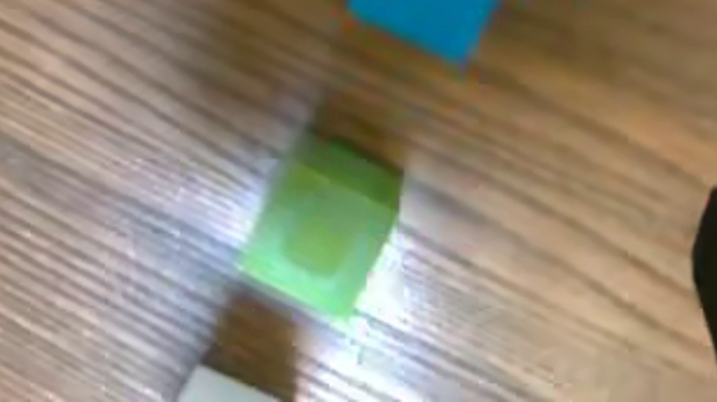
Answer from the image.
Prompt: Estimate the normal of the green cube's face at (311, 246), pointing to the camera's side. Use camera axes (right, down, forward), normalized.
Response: x=-0.06, y=0.31, z=-0.95

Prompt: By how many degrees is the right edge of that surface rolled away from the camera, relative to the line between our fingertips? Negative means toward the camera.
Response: -5

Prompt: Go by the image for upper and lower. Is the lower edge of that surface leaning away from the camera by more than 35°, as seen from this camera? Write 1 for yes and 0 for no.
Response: 0

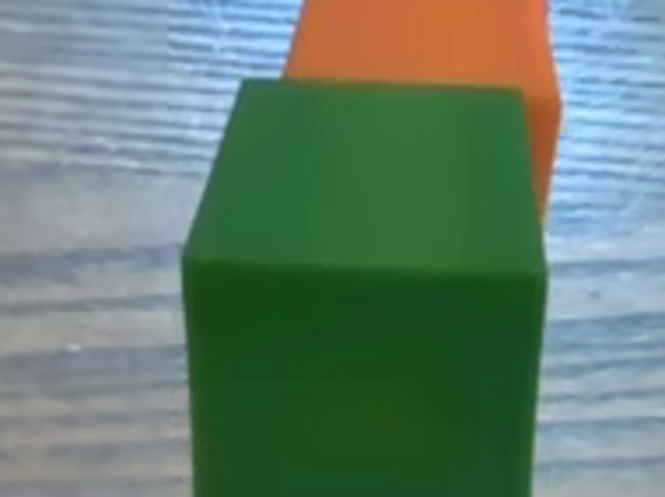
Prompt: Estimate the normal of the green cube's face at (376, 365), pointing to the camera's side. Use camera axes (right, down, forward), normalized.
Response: x=-0.10, y=0.56, z=-0.82

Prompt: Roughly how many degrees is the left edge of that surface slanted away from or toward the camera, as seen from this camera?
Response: 5° away

